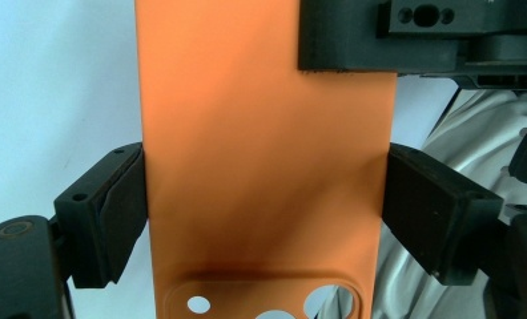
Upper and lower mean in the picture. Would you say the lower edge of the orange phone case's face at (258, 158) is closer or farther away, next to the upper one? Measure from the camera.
farther away
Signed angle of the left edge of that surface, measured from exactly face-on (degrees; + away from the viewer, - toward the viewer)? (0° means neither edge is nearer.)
-4
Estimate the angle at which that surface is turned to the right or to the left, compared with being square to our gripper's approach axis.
1 degree right
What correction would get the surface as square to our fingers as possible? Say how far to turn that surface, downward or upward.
turn it 7 degrees down
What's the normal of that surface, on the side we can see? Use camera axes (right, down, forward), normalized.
(0.08, 0.19, -0.98)
